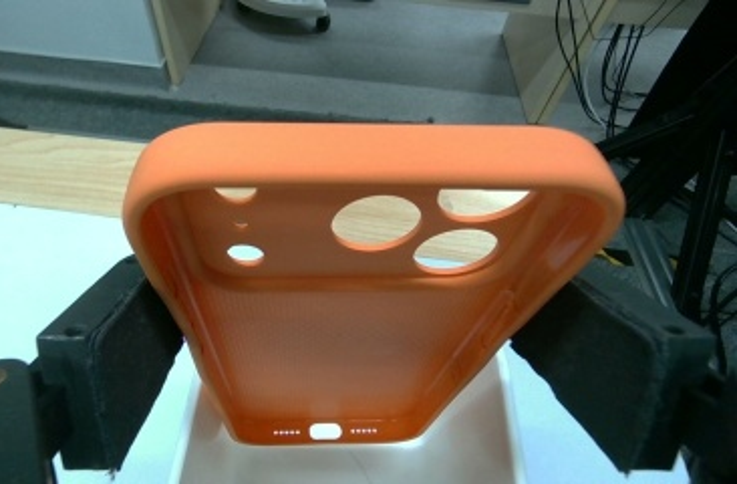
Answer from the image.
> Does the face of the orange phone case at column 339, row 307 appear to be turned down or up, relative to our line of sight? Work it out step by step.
Normal (right, down, forward): [0.10, 0.76, -0.65]
Result: down
